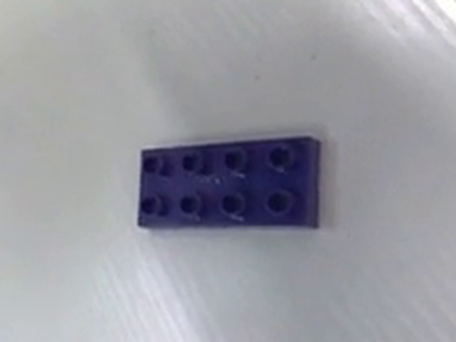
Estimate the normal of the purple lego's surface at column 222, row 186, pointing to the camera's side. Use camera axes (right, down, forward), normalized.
(-0.46, -0.11, -0.88)

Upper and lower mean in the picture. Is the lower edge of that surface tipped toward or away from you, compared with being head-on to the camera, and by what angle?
7 degrees toward me

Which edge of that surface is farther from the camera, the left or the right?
the left edge

